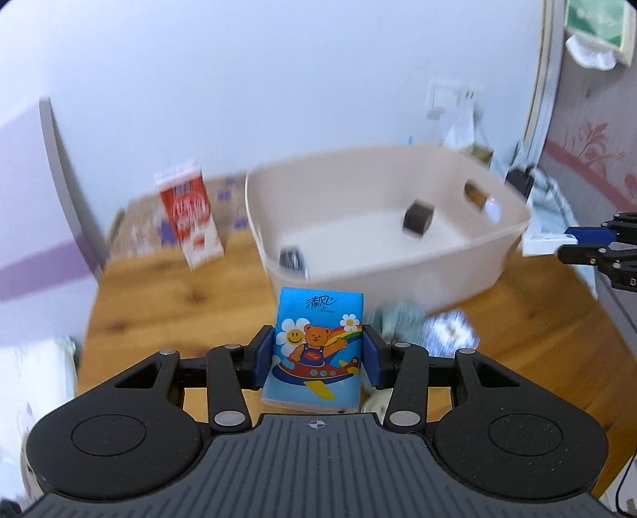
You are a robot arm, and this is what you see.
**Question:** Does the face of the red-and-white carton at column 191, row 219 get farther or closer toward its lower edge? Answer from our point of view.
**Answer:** Farther

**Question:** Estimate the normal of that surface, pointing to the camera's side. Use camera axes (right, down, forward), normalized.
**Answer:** (0.56, 0.57, -0.60)

